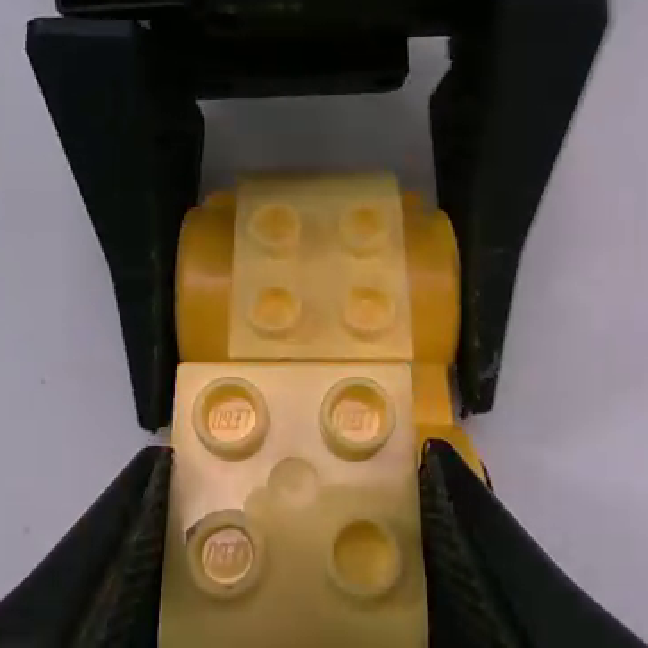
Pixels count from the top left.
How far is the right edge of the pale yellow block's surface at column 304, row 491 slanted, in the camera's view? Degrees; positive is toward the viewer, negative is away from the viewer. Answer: -2
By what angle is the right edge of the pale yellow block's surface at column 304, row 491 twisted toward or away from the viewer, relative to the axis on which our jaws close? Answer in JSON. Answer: {"direction": "away", "degrees": 2}
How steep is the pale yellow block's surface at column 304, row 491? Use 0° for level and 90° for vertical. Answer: 2°
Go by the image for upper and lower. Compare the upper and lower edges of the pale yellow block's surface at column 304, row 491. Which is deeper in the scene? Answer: the upper edge
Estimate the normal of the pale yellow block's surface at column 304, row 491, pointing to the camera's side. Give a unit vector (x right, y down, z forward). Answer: [0.06, -0.37, -0.93]
